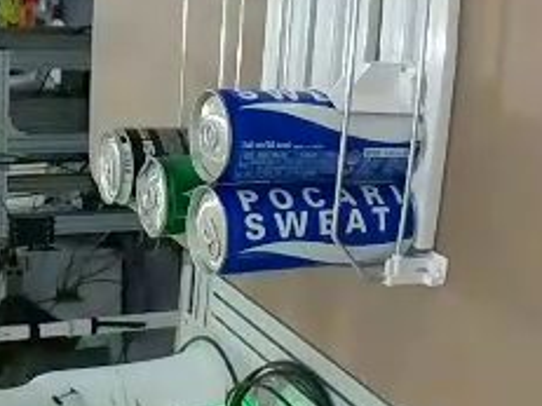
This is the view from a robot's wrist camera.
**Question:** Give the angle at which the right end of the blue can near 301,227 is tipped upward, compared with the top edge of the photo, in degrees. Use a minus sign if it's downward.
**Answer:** 1

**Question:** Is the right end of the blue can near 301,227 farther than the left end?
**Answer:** Yes

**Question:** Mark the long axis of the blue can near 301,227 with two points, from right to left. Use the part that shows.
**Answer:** 414,227 and 188,229

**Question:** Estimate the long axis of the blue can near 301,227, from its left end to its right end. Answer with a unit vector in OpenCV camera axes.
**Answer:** x=0.86, y=0.00, z=0.52

